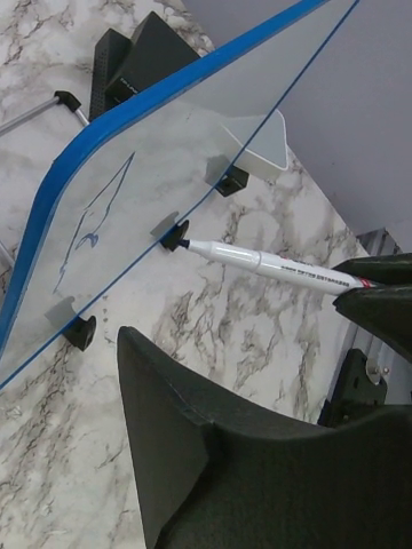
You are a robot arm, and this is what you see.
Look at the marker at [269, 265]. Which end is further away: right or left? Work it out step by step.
Ends: right [376, 293]; left [179, 241]
Axis, left to right (right, down, forward): x=0.90, y=0.25, z=0.36
Result: right
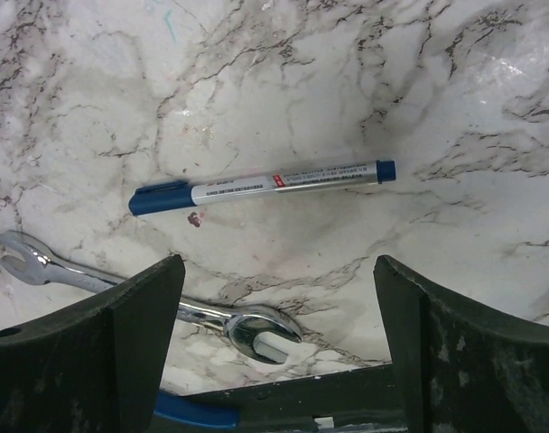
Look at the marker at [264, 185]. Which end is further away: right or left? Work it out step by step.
Ends: right [395, 170]; left [128, 202]
Axis, left to right (right, down, forward): x=0.93, y=-0.08, z=-0.36
Result: left
